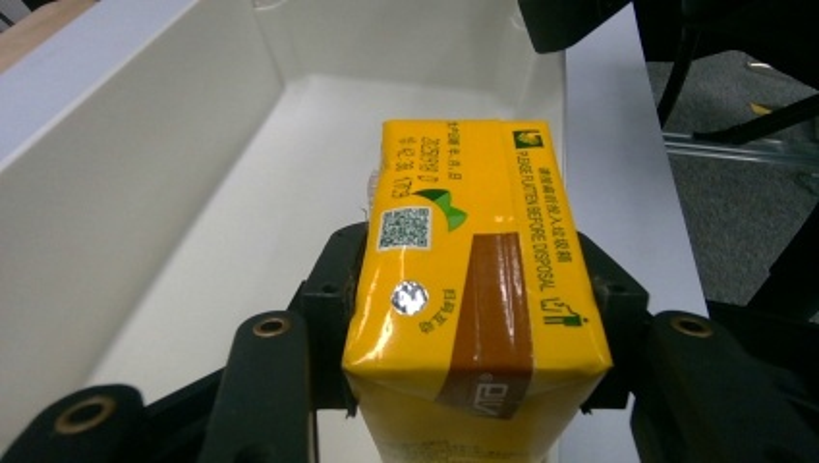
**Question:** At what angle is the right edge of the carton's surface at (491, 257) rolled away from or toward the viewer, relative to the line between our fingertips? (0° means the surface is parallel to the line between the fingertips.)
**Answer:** toward by 2°

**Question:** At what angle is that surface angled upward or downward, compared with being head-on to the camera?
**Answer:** up by 37°

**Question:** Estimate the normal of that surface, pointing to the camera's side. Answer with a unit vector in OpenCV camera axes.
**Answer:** [-0.03, -0.65, -0.76]

